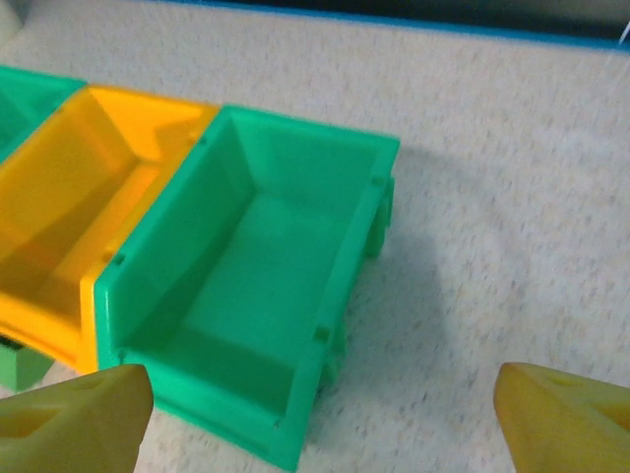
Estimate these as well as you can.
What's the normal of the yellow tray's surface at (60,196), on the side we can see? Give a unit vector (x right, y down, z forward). x=0.90, y=0.27, z=-0.35
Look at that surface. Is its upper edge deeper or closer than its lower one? closer
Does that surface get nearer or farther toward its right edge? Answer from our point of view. farther
